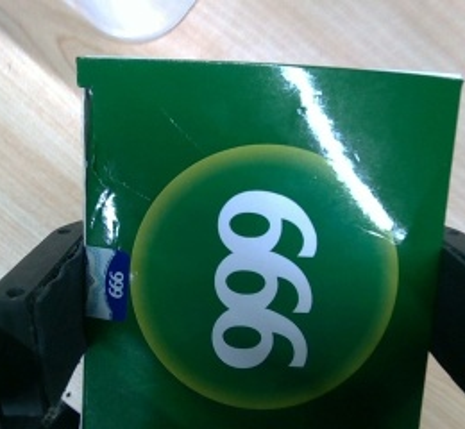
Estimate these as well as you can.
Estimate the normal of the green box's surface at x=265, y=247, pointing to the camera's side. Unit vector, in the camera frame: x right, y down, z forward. x=0.02, y=0.12, z=-0.99
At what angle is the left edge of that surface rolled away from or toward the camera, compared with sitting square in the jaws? 2° away
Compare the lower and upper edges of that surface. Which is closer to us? upper
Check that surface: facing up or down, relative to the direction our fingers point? up
